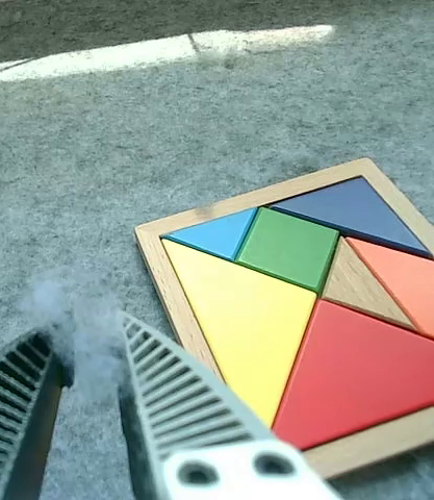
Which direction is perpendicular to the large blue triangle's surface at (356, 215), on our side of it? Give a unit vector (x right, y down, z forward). [0.08, -0.60, -0.80]
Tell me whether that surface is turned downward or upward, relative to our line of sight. upward
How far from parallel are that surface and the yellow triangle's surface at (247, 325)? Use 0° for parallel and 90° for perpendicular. 1°
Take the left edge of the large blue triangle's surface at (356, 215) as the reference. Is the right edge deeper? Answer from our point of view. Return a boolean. true
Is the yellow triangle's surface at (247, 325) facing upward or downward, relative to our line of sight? upward
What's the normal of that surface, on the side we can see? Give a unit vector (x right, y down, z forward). [0.07, -0.58, -0.81]
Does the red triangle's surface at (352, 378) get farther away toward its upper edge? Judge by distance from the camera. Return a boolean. true
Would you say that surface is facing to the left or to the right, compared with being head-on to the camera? to the right
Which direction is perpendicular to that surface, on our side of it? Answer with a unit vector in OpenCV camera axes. [0.09, -0.58, -0.81]
